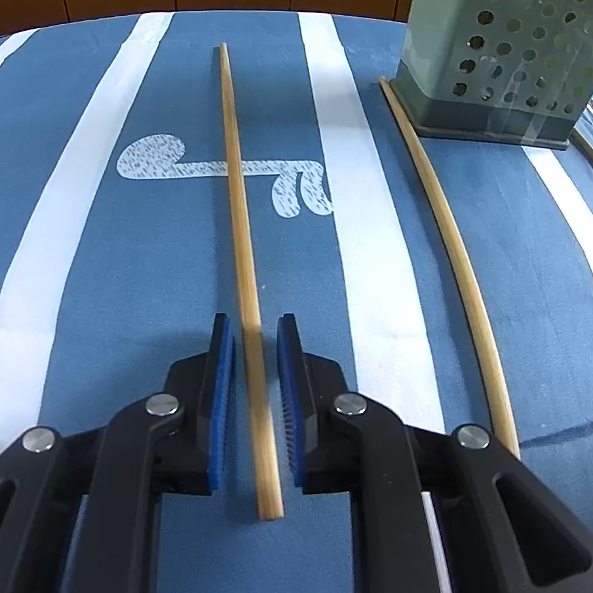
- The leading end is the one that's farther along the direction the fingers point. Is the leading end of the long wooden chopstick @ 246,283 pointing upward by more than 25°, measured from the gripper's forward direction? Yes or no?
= Yes
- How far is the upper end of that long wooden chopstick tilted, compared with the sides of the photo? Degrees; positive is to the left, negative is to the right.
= 6
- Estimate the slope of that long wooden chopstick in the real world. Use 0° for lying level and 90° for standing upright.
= 0°
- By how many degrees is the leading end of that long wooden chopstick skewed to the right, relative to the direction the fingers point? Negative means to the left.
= -7
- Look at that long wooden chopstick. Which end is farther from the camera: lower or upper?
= The upper end
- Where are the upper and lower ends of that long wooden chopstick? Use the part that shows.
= 222,43 and 273,520
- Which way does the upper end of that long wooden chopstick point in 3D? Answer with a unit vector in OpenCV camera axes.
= (-0.16, -0.87, 0.47)
